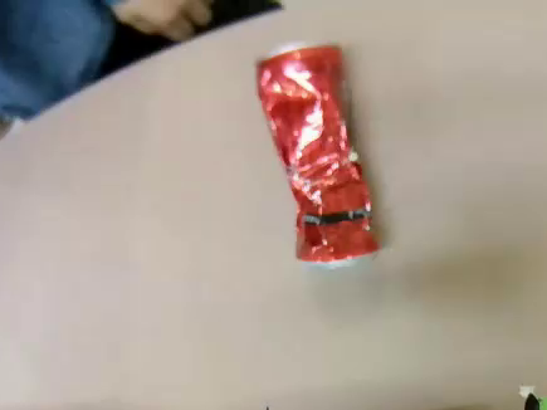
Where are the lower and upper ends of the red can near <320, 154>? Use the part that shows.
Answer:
<346, 260> and <296, 48>
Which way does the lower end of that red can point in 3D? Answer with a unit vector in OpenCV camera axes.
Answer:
(0.26, 0.97, 0.04)
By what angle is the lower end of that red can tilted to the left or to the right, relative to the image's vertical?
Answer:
to the right by 13 deg
